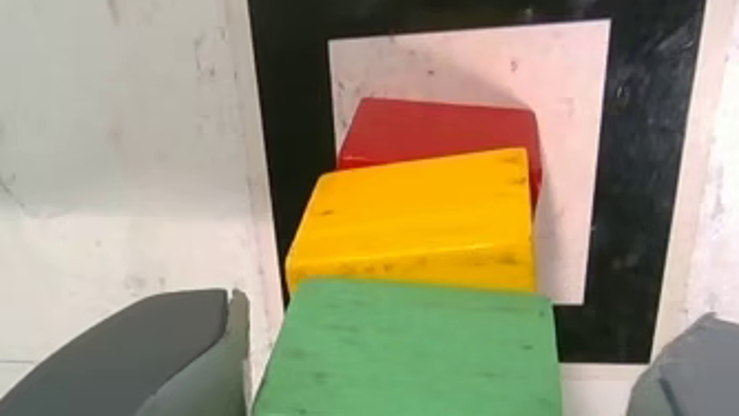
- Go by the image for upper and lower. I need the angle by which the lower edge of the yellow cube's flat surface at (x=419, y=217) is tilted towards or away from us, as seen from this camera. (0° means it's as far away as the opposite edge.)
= Towards us by 64°.
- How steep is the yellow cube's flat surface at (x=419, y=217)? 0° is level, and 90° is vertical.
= 88°.
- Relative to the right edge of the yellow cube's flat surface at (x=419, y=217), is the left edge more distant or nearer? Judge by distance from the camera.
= More distant.
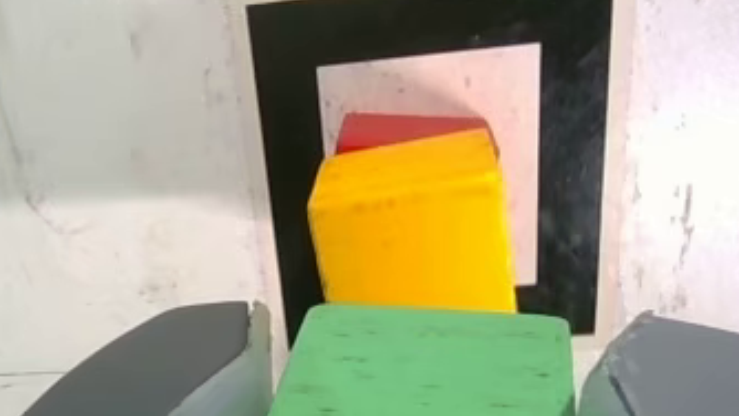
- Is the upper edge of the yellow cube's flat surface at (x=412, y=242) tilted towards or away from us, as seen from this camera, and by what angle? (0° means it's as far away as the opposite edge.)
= Towards us by 21°.
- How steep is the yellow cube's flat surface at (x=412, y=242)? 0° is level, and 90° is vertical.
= 3°.
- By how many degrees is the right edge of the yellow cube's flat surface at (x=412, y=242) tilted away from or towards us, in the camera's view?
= Towards us by 1°.
